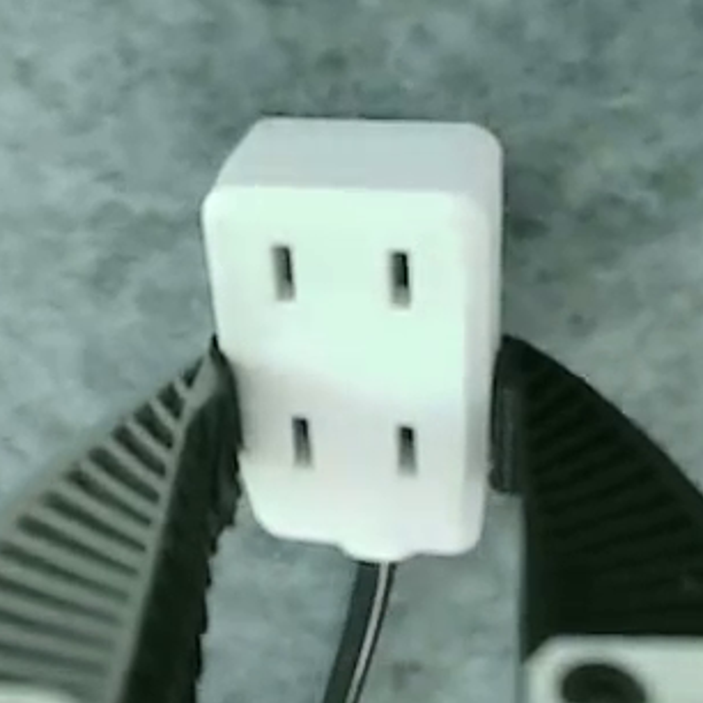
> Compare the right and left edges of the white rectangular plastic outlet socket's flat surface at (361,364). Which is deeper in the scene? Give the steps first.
Normal (right, down, forward): (-0.18, 0.53, -0.83)
Result: left
